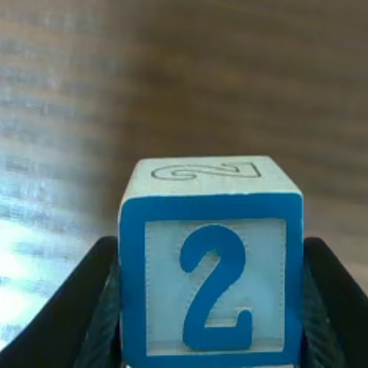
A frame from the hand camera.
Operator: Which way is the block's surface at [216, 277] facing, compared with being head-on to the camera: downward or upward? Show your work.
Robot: Normal (right, down, forward): (0.04, 0.25, -0.97)
Result: down
